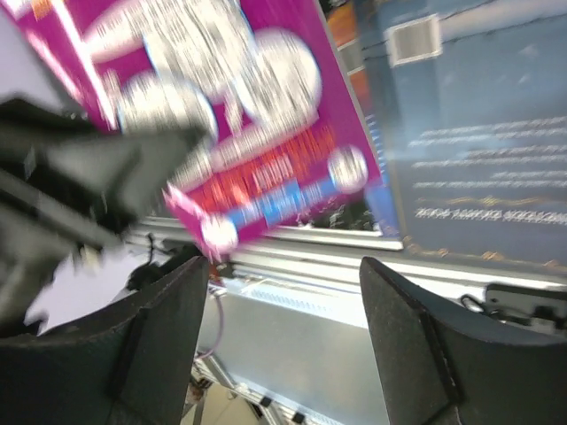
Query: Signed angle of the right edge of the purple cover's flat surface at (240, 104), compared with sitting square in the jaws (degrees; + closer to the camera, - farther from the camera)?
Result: -1
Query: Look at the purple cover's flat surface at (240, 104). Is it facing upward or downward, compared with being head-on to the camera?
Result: Downward
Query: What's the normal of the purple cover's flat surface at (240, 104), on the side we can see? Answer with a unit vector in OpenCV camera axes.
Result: [0.01, 0.44, -0.90]
